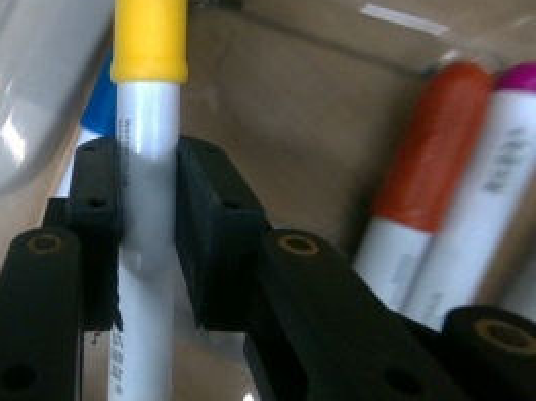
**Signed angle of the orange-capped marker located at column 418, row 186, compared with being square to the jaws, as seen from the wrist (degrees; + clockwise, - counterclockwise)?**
20

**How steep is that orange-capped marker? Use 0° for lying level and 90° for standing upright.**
2°

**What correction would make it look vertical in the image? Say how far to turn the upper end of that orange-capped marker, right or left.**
turn it left by 23°

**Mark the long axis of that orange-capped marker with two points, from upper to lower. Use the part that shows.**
column 470, row 63 and column 371, row 299

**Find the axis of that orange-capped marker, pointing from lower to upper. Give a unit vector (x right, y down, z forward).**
[0.36, -0.93, -0.05]

